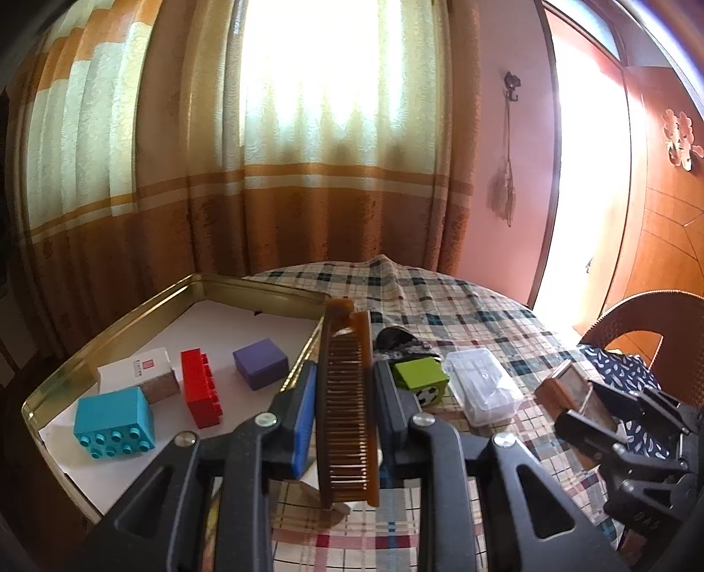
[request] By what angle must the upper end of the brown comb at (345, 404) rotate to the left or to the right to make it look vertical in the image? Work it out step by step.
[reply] Ends: upper (345, 298); lower (345, 508)
Result: 0 degrees
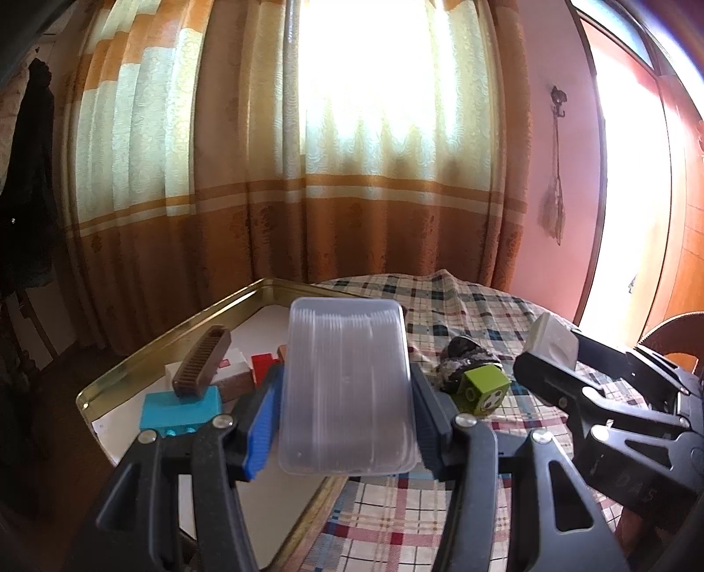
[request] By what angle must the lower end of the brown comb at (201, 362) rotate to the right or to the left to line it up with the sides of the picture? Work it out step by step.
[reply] Ends: lower (180, 398); upper (224, 326)
Result: turn it 31 degrees to the right
